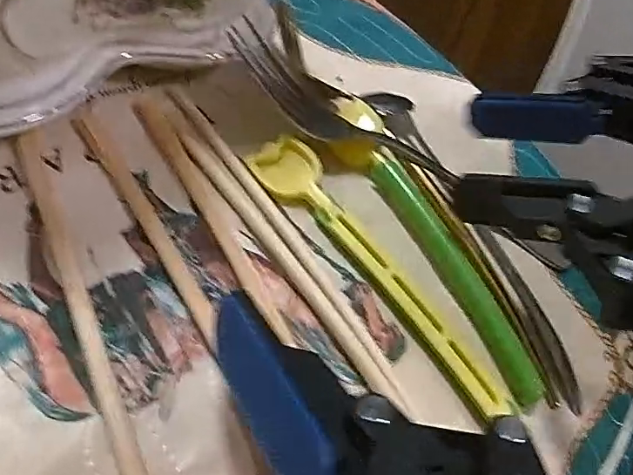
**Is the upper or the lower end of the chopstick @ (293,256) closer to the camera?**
the lower end

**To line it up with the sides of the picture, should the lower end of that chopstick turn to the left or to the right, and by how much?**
turn it 37° to the left

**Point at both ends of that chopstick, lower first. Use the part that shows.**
(408,422) and (162,97)

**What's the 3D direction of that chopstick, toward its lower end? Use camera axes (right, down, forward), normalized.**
(0.61, 0.71, -0.34)

